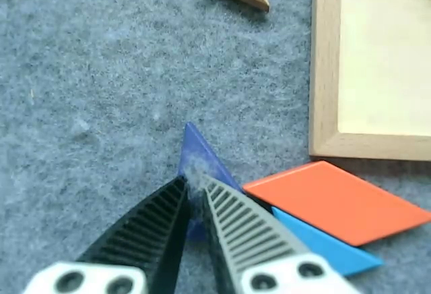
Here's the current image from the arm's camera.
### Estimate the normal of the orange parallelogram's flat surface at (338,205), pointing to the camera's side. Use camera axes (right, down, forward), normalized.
x=-0.07, y=0.00, z=-1.00

